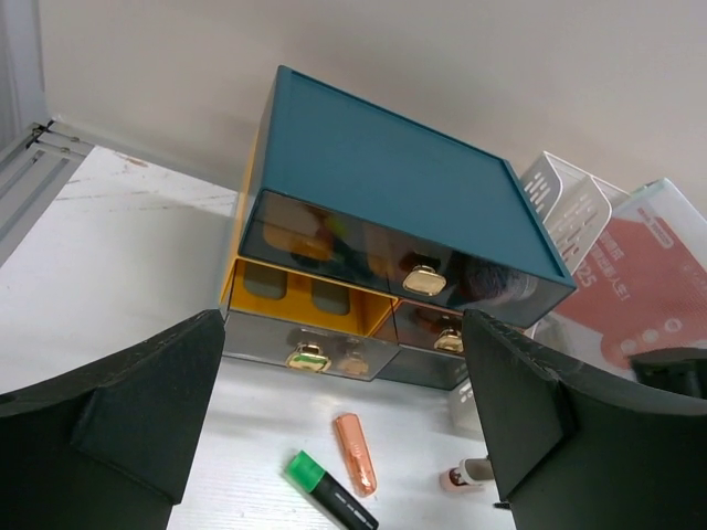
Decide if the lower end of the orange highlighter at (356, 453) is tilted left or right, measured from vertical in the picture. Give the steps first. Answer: Ends: lower (368, 495); upper (343, 414)
Result: right
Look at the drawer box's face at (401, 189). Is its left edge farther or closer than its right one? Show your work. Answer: Normal (right, down, forward): x=0.42, y=-0.64, z=-0.64
Result: closer
